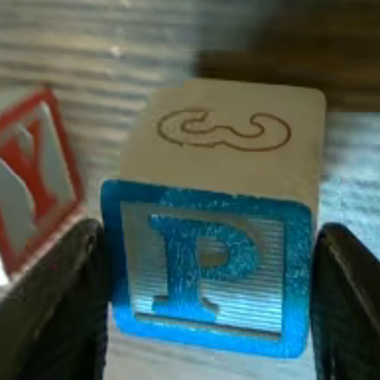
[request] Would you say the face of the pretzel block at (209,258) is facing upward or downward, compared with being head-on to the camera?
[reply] downward
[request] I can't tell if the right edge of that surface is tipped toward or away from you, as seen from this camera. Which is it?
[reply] toward me
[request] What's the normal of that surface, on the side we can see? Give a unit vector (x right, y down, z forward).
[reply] x=-0.21, y=0.54, z=-0.82
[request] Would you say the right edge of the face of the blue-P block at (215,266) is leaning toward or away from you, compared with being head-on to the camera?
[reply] toward me
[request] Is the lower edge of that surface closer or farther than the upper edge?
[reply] farther
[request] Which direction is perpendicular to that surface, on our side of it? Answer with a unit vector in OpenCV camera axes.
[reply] x=-0.21, y=0.54, z=-0.82
